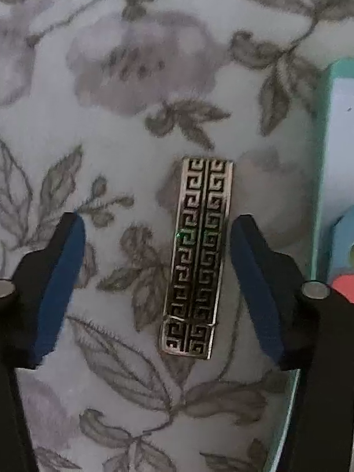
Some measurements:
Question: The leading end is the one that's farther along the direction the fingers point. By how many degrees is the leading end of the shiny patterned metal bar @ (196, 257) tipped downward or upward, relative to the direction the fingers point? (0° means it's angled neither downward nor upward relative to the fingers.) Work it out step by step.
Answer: Ends: upper (208, 157); lower (182, 356)
Axis, lower to upper (right, down, forward): x=0.12, y=-0.99, z=-0.04
Fingers: x=-0.06, y=-0.53, z=0.84
Result: 60° up

